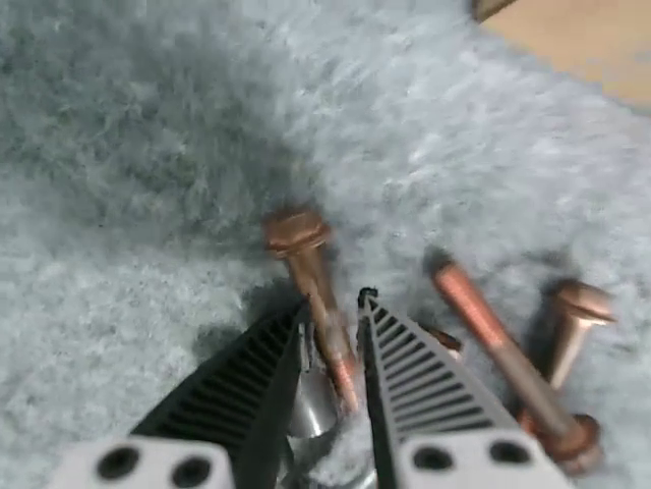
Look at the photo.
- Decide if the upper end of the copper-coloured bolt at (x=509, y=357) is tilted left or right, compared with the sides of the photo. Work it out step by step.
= Ends: upper (x=441, y=266); lower (x=589, y=467)
Result: Left
